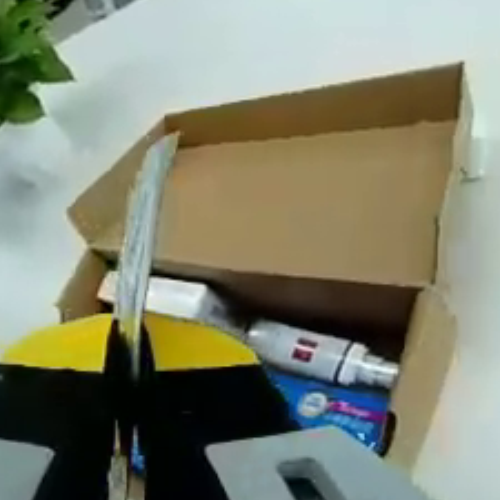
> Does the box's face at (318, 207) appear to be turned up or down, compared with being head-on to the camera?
up
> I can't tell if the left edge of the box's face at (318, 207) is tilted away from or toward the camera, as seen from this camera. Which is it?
away
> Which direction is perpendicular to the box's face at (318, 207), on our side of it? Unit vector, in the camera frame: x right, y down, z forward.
x=-0.36, y=-0.72, z=-0.59
